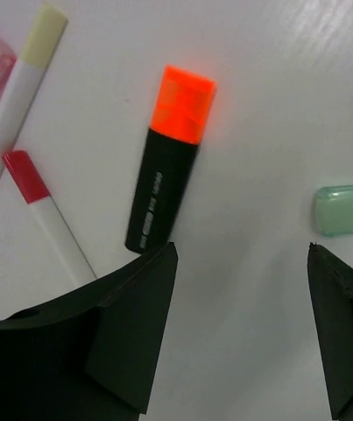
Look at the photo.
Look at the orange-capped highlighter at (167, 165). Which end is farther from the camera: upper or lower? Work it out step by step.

Ends: lower (141, 253); upper (193, 74)
Axis, upper to lower (right, down, forward): (-0.27, 0.88, 0.39)
Result: The lower end

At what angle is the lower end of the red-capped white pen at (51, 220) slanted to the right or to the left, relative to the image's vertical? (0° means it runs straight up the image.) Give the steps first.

Ends: lower (86, 284); upper (13, 151)
Result: 29 degrees to the right

